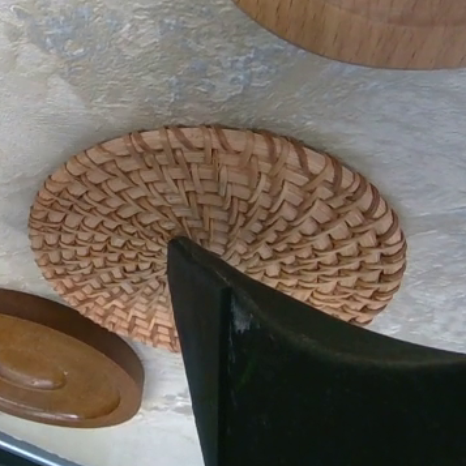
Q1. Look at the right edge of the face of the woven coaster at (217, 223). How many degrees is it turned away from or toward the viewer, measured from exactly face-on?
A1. toward by 4 deg

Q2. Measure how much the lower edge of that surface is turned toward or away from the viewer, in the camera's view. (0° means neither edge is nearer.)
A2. away by 45 deg

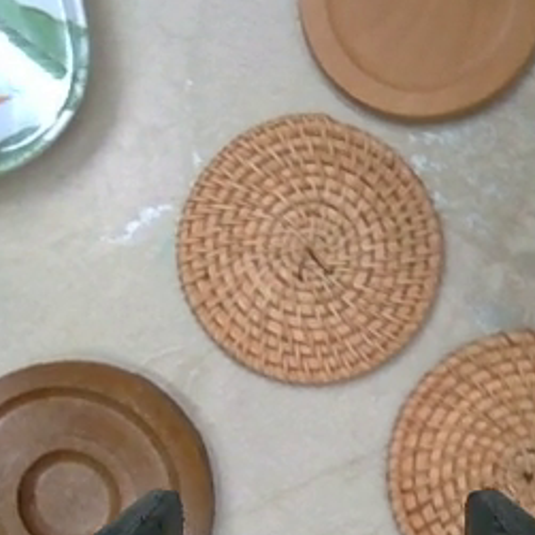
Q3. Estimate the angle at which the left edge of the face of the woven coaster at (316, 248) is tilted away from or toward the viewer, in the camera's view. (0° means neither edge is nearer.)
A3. away by 4 deg

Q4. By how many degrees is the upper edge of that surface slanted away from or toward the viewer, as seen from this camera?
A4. away by 6 deg

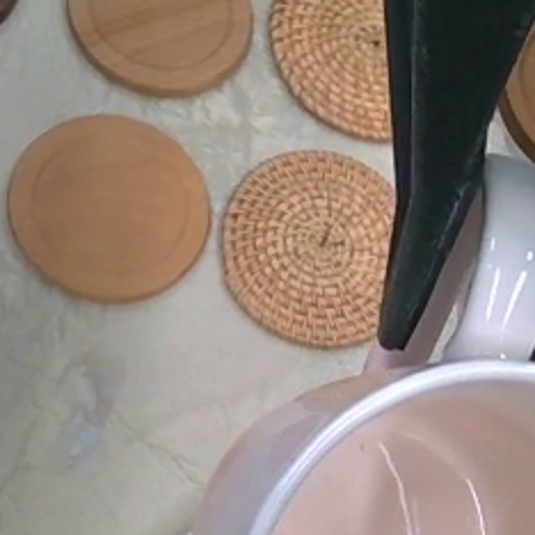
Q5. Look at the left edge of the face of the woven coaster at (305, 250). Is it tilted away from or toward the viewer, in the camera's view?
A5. toward

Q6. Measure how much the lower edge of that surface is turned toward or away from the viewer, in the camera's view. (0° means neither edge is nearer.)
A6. toward by 23 deg

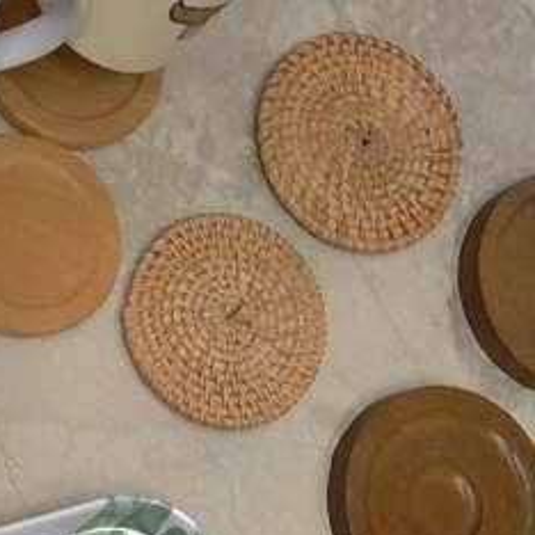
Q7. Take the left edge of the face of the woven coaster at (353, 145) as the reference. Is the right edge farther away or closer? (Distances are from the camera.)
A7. farther away

